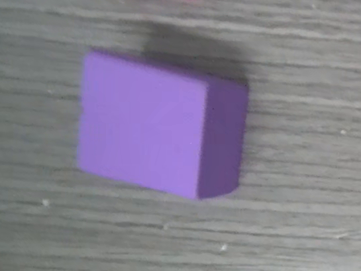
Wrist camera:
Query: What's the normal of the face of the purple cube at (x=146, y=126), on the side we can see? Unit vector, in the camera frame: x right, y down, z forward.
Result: x=-0.65, y=0.07, z=-0.75
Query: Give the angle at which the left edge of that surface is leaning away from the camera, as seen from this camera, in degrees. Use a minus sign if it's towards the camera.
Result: 43
